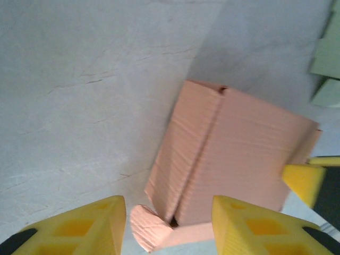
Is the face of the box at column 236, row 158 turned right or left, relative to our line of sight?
Right.
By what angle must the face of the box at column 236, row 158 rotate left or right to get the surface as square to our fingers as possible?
Turn it 29° left.
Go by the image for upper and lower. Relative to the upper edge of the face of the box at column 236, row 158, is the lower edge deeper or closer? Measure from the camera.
Deeper.
